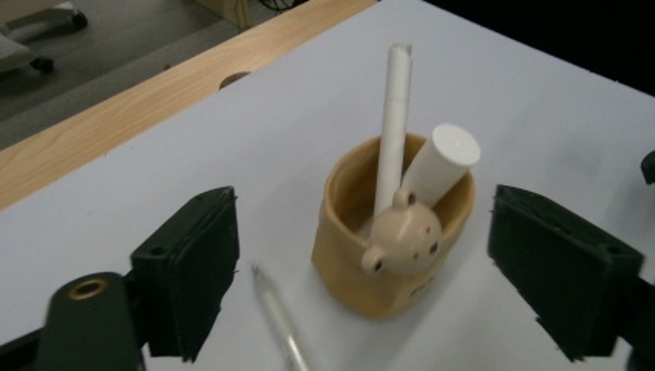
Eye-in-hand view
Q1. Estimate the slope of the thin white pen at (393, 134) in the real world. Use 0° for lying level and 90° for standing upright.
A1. 36°

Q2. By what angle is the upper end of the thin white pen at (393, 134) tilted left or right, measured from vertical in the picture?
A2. 7° right

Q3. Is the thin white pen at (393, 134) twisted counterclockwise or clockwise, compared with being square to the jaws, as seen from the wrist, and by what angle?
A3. 7° clockwise

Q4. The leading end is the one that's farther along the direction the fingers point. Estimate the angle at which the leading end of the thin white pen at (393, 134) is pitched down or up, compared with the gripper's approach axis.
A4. 73° up

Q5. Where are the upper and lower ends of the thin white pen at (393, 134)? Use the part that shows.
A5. (404, 44) and (383, 218)

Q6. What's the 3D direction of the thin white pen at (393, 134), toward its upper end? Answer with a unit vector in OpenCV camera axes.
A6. (0.12, -0.99, -0.01)

